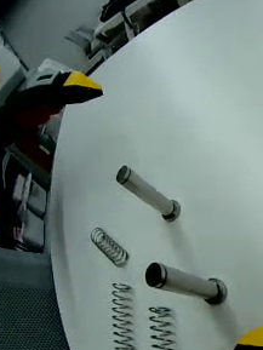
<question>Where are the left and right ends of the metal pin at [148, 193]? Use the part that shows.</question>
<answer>[118, 170] and [178, 215]</answer>
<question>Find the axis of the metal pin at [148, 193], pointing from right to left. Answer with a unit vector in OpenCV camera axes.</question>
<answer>[-0.66, -0.49, -0.57]</answer>
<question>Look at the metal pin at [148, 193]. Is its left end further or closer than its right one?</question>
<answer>closer</answer>
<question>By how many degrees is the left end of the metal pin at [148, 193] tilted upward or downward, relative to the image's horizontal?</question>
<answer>37° upward</answer>
